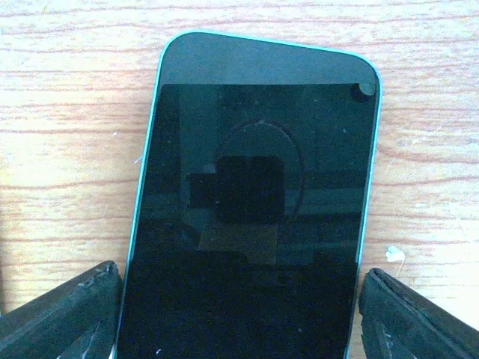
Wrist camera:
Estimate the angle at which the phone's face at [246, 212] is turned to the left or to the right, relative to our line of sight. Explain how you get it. Normal (right, down, forward): (0.02, -0.03, -1.00)
Result: to the right by 2°
